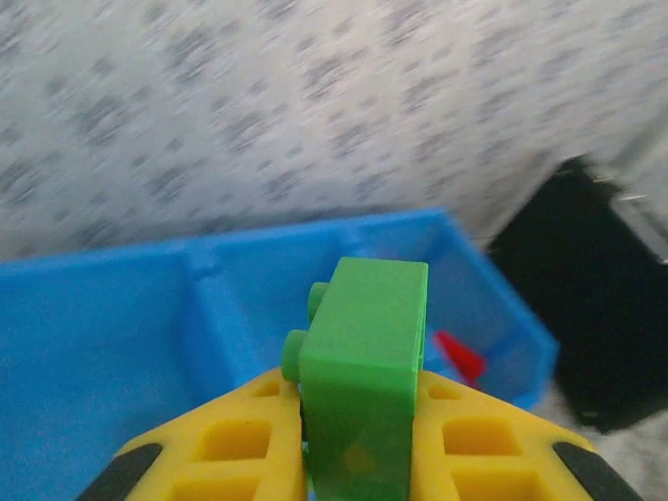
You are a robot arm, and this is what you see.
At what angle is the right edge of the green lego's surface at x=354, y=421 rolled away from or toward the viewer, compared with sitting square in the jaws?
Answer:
Toward the viewer by 11 degrees
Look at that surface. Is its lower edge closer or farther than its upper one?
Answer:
Farther
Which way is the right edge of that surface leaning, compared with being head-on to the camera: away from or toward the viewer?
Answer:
Toward the viewer
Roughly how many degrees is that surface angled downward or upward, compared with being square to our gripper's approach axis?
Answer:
0 degrees
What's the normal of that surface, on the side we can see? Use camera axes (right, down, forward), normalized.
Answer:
[-0.22, 0.45, -0.86]
